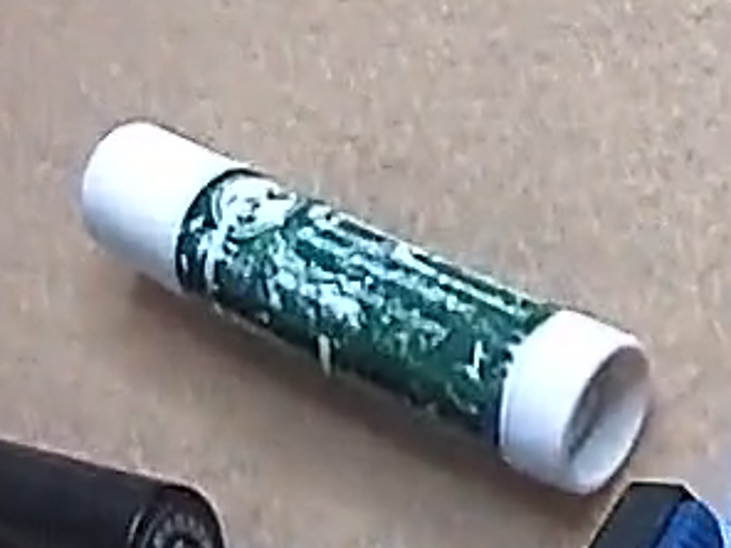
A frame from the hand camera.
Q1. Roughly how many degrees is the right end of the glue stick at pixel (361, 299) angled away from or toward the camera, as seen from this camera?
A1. 38° toward the camera

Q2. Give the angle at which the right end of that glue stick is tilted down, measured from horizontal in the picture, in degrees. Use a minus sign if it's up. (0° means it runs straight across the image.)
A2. 27

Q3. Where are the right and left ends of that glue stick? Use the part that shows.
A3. (639, 432) and (92, 155)

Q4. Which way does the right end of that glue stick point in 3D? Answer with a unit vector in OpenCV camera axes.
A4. x=0.73, y=0.34, z=-0.60

